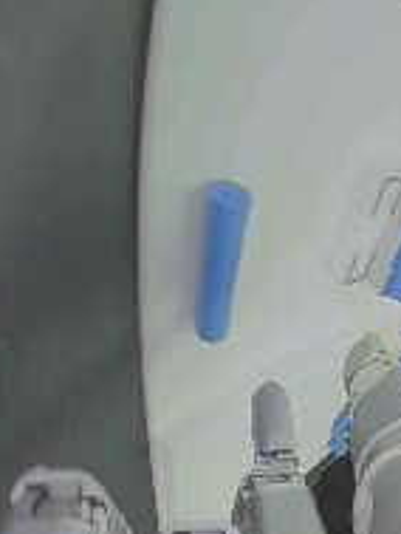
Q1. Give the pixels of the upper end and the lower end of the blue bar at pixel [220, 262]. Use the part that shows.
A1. [232, 182] and [210, 341]

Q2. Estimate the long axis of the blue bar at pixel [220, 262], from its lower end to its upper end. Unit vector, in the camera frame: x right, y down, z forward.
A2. x=0.10, y=-0.83, z=-0.55

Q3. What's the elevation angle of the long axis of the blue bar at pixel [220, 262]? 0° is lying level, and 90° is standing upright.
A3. 3°

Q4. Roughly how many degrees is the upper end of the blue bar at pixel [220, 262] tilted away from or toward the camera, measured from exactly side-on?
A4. 33° toward

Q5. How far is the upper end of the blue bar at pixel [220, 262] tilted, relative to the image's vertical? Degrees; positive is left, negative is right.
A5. -8

